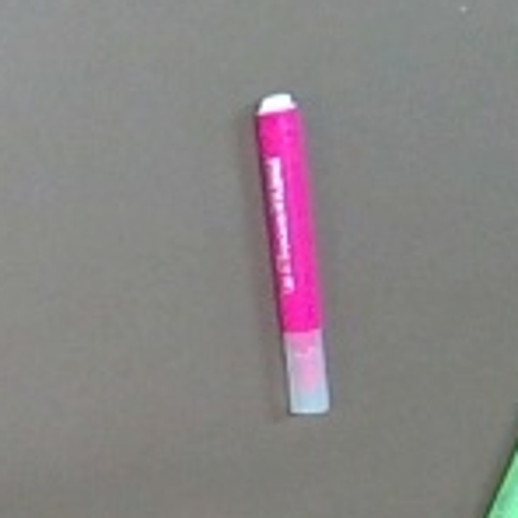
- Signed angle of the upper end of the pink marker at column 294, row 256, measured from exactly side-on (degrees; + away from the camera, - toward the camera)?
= -8
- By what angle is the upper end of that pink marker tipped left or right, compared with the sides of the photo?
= Left by 7 degrees.
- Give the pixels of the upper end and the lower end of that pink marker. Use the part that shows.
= column 275, row 95 and column 312, row 414
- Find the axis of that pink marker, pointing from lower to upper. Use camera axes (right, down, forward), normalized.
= [-0.14, -0.98, -0.13]
